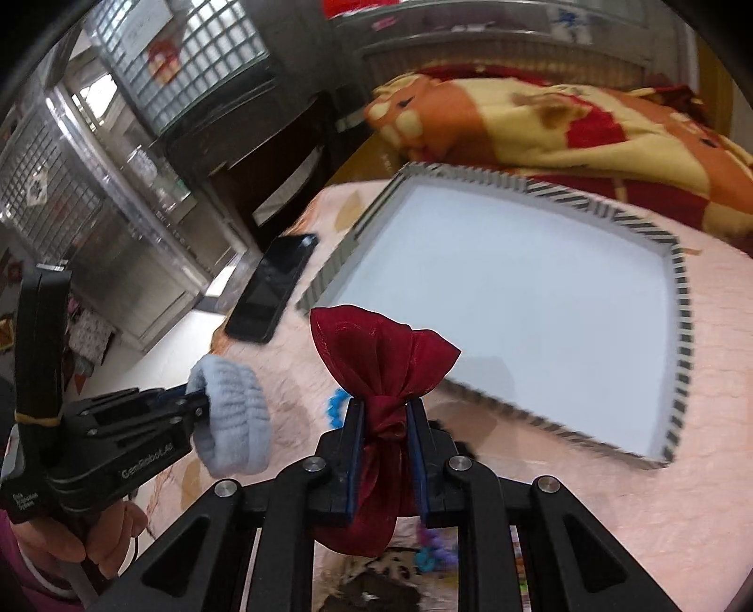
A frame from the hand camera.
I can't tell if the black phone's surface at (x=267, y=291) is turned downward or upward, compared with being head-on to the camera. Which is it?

up

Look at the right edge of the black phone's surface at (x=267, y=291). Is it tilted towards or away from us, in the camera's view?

towards

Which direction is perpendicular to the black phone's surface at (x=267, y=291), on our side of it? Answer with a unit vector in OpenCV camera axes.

(-0.27, -0.55, -0.79)

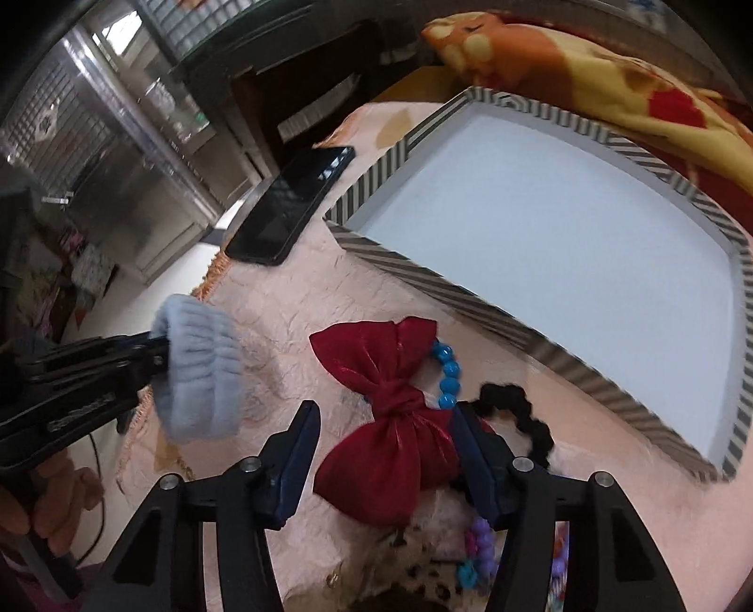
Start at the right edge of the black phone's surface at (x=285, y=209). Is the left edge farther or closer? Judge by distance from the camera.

farther

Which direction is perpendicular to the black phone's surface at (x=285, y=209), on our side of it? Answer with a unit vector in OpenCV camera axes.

(-0.23, -0.45, -0.86)

